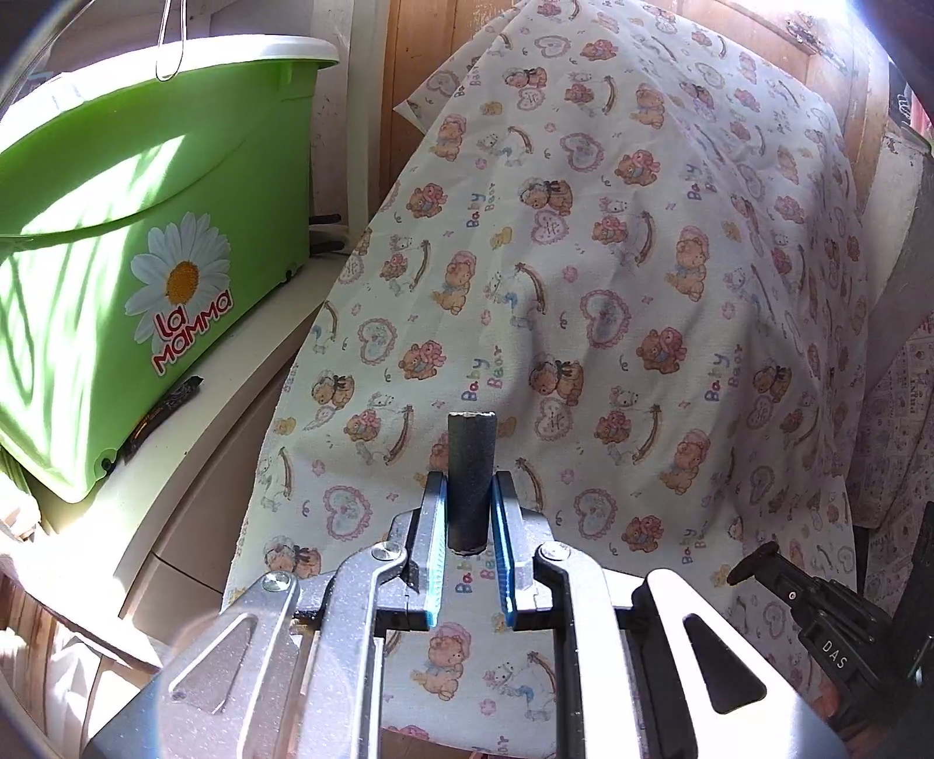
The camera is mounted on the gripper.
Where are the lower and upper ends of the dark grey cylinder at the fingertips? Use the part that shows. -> (467, 555) and (473, 412)
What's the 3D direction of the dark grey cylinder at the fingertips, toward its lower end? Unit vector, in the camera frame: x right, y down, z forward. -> x=-0.04, y=0.99, z=-0.11
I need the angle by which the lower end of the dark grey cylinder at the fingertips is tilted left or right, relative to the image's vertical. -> 3 deg left
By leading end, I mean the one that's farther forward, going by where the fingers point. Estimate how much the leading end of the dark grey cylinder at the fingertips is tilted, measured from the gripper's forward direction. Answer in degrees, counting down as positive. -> -70
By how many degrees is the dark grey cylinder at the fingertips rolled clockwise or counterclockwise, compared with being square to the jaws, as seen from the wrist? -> 2 deg clockwise
